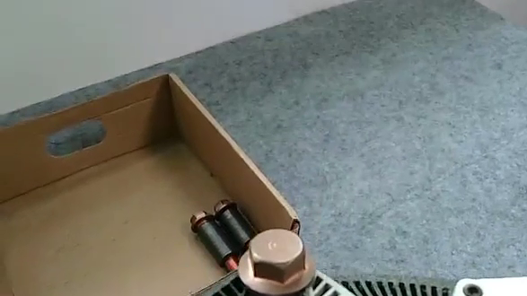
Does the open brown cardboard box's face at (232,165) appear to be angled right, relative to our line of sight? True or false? false
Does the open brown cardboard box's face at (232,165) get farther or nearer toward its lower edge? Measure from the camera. farther
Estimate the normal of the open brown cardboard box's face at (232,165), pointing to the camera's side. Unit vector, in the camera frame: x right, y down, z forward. x=-0.82, y=0.35, z=-0.45
